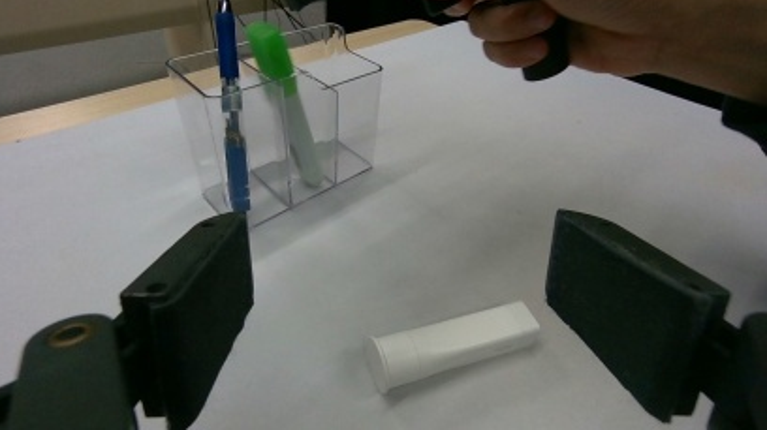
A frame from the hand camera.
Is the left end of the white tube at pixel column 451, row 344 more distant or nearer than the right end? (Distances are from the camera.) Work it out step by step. Ends: left column 369, row 367; right column 536, row 319
Axis, right to left (right, down, forward): (-0.93, 0.15, -0.35)
Result: Nearer
